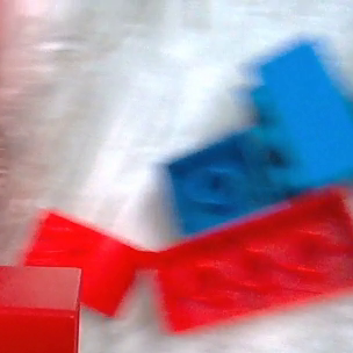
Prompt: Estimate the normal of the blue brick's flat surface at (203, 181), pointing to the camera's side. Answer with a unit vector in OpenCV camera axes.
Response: [-0.28, -0.40, -0.87]

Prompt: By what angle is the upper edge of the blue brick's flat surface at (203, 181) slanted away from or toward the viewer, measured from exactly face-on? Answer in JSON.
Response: {"direction": "away", "degrees": 24}

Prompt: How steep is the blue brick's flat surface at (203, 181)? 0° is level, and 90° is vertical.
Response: 4°.

